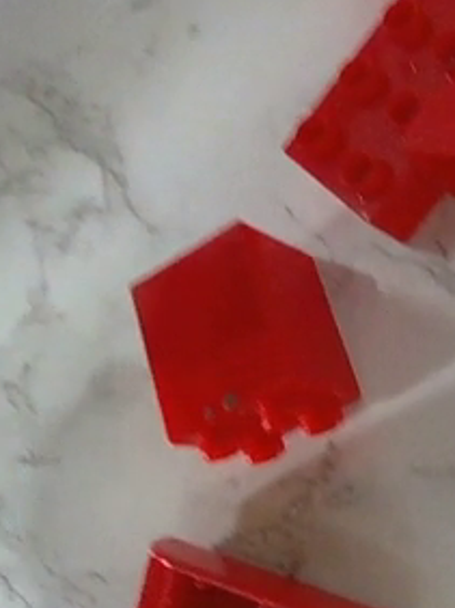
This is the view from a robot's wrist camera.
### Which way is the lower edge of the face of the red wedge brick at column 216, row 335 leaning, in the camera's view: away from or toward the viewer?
Toward.

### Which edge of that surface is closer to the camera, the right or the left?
Right.

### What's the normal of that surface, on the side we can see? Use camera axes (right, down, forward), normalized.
[-0.57, -0.21, -0.80]

